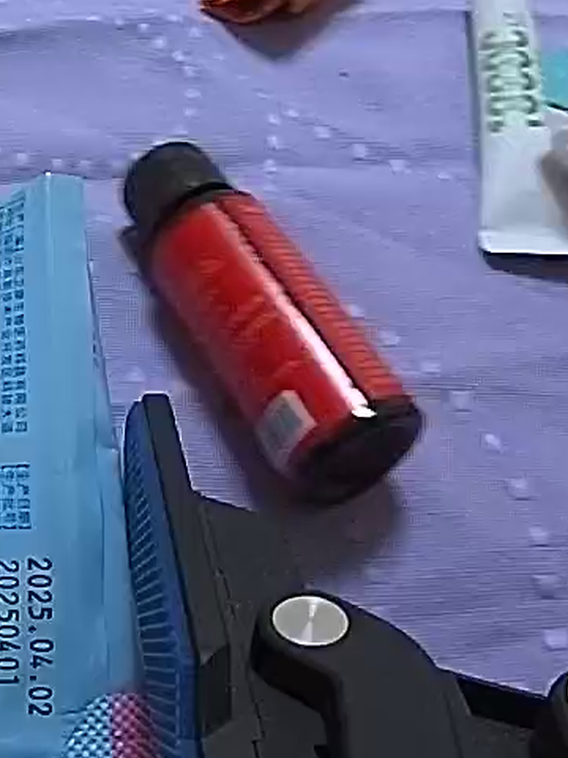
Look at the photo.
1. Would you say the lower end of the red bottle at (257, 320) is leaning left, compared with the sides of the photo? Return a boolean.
false
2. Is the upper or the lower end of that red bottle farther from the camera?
upper
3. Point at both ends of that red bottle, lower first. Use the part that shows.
(369, 487) and (142, 153)
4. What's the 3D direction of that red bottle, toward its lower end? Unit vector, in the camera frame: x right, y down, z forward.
[0.49, 0.73, -0.49]
